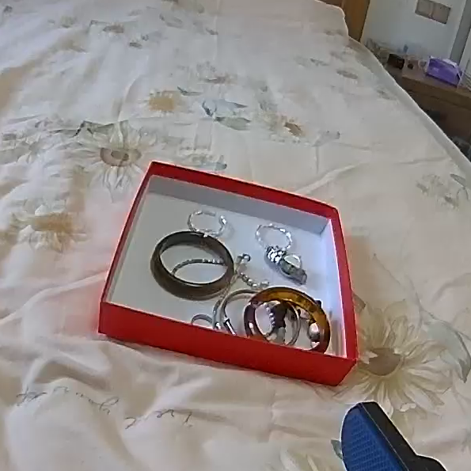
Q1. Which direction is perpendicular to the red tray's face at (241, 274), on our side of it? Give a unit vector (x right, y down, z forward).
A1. x=0.22, y=-0.75, z=-0.62

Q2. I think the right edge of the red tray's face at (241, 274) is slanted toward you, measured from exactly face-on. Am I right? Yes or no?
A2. No.

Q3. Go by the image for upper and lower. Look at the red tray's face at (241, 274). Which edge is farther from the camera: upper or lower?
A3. The upper edge.

